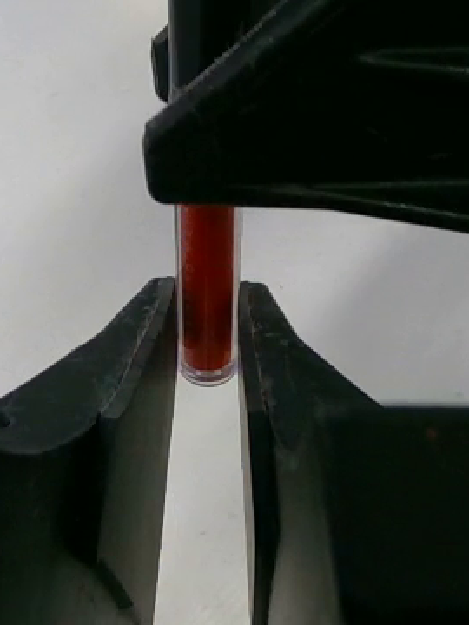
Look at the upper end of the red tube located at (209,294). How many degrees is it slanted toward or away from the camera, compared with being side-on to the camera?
Toward by 39°

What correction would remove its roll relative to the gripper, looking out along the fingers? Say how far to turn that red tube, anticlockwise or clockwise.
Turn it anticlockwise by 2°

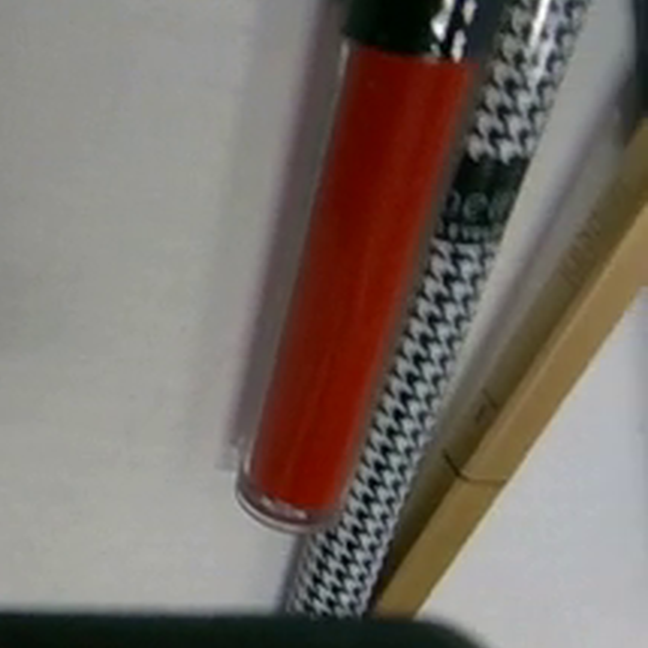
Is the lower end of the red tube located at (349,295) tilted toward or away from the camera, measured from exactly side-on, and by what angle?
Away by 34°

